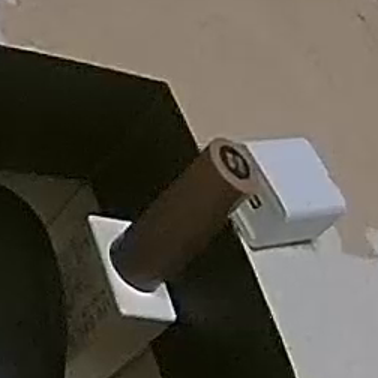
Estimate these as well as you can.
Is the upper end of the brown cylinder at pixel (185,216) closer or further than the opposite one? closer
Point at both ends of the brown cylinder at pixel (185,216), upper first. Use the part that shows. (245,152) and (123,279)
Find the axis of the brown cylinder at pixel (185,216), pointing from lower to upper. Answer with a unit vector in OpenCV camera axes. (0.59, -0.59, -0.55)
